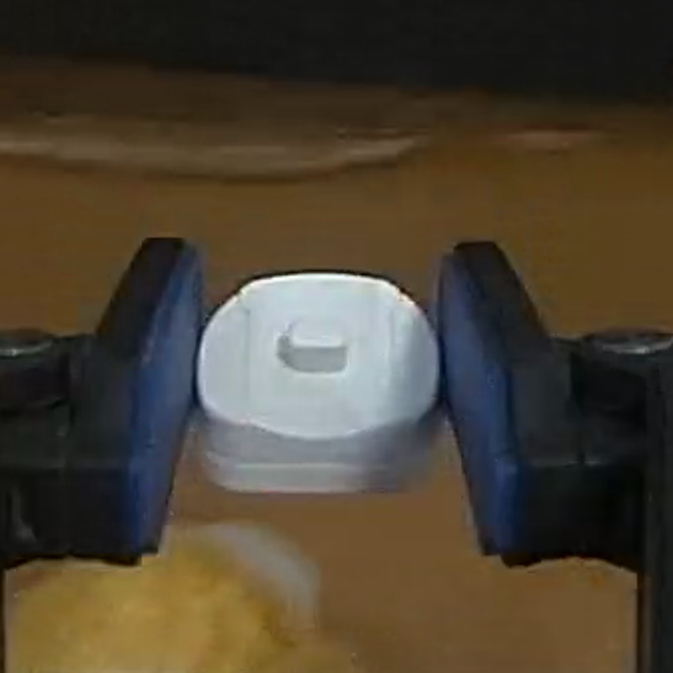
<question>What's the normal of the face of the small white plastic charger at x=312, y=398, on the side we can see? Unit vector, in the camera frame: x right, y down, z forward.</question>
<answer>x=0.01, y=-0.57, z=-0.82</answer>
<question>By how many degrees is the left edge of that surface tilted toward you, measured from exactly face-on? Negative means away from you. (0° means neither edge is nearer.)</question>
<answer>0</answer>
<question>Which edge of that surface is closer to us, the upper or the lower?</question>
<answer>Lower.</answer>
